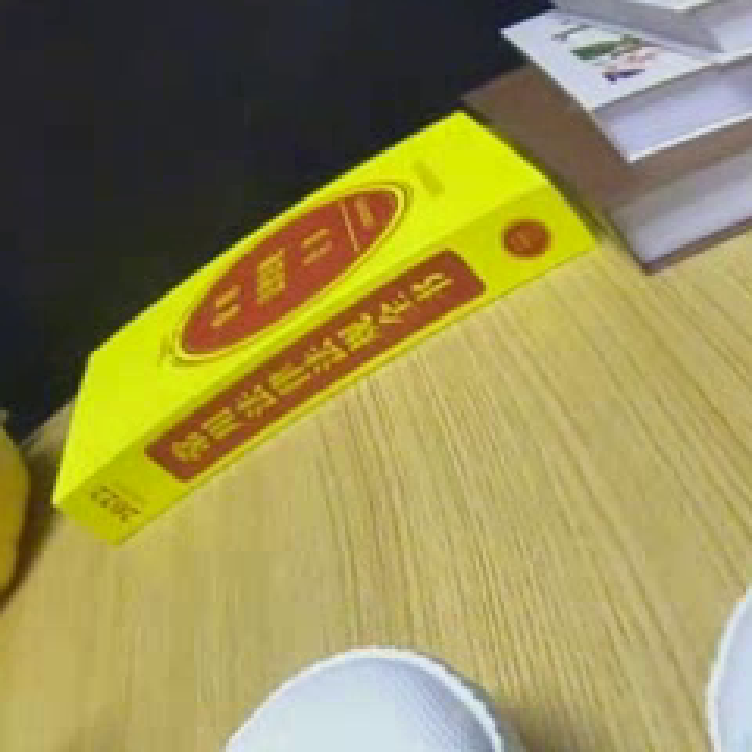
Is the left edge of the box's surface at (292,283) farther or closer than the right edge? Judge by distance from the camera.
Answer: farther
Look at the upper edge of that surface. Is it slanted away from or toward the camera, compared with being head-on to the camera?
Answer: away
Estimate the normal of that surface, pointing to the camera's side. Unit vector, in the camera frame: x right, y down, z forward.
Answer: (-0.60, -0.68, -0.43)
